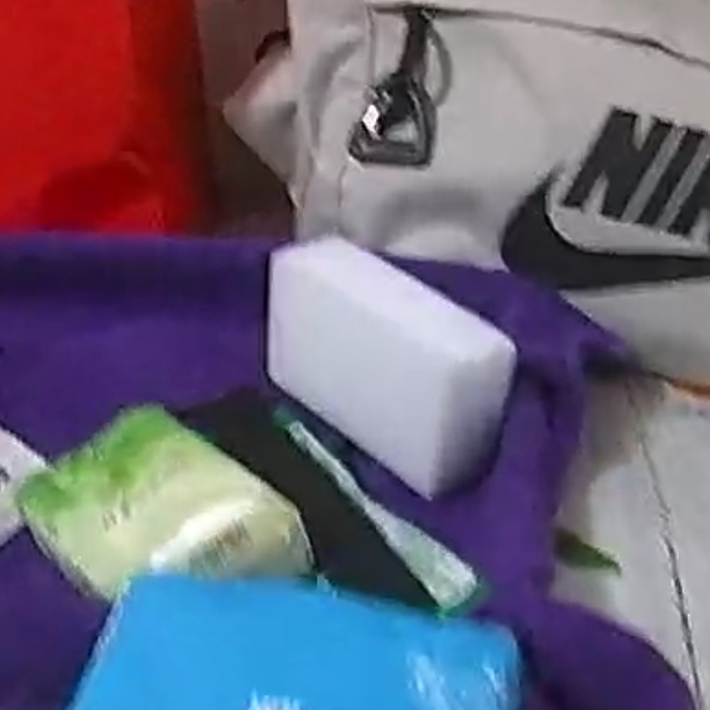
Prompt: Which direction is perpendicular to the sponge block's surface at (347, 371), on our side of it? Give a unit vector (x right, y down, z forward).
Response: (-0.70, 0.20, -0.68)

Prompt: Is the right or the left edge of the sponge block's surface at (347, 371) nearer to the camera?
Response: Right.

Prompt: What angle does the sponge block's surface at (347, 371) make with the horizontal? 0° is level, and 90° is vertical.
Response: 81°.

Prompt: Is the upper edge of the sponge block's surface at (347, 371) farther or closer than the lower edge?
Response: Closer.

